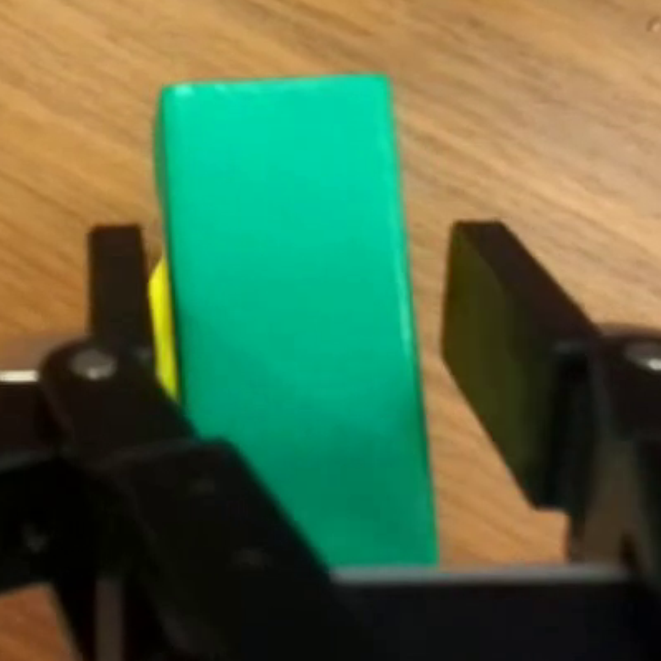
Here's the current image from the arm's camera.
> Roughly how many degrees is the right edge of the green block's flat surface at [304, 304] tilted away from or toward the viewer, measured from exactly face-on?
7 degrees away
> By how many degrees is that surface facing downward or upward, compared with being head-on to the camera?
3 degrees up
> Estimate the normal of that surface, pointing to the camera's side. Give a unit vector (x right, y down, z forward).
x=0.14, y=-0.03, z=-0.99
